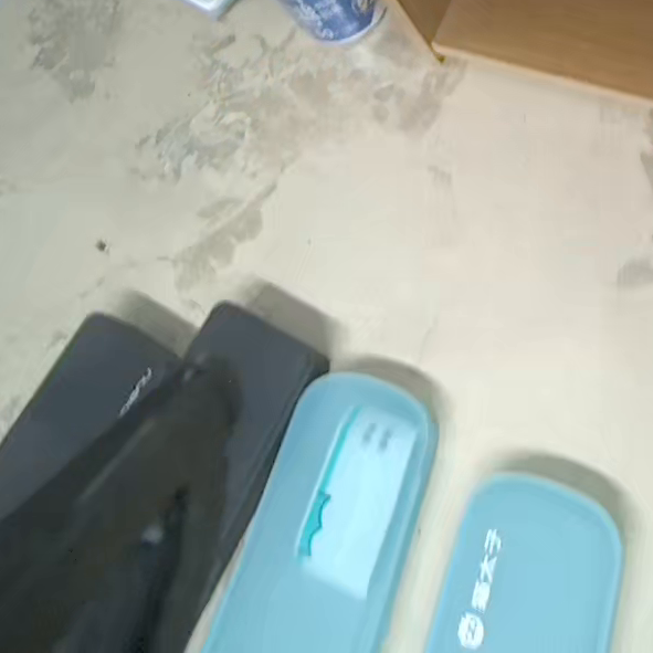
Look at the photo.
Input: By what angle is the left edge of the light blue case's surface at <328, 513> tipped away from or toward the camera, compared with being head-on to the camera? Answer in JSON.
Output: {"direction": "away", "degrees": 26}
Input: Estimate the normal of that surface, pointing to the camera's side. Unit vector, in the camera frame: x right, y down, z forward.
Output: [-0.45, -0.23, -0.86]
